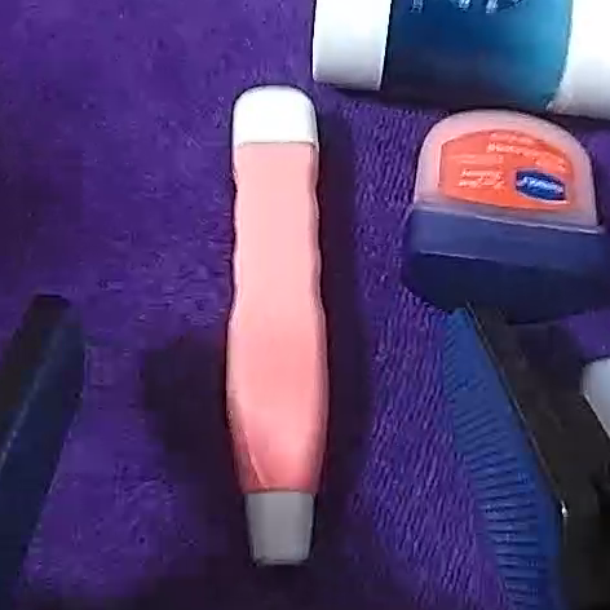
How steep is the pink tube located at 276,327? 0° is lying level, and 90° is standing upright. 2 degrees
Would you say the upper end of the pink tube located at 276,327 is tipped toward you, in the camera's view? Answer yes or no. no
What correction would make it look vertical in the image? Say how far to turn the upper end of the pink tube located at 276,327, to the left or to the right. turn it right by 1 degree
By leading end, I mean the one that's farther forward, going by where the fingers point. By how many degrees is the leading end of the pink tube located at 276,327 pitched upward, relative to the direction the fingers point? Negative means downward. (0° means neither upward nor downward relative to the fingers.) 41
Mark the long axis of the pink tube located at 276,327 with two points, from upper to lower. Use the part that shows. 270,87 and 282,565
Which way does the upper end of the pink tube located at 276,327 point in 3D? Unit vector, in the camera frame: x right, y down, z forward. [-0.04, -0.93, 0.35]
